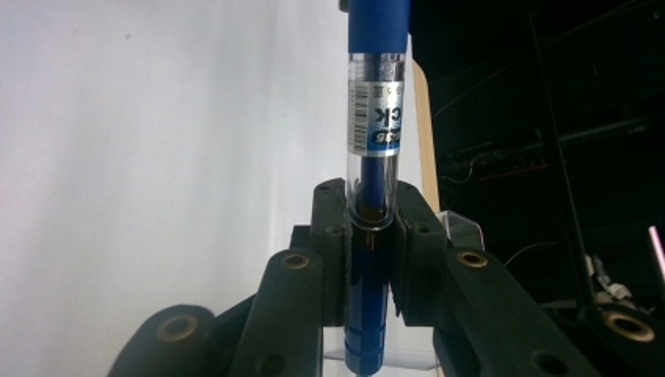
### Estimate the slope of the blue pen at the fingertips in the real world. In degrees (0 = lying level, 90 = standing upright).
23°.

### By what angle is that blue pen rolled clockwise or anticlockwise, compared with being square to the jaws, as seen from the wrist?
0°.

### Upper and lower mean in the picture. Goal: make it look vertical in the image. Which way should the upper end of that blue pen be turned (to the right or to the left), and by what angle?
Turn it left by 3°.

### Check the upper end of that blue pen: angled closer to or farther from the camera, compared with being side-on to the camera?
Closer.

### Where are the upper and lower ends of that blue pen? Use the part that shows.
381,0 and 363,375

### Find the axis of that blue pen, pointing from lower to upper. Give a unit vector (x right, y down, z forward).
[0.01, -0.96, -0.27]

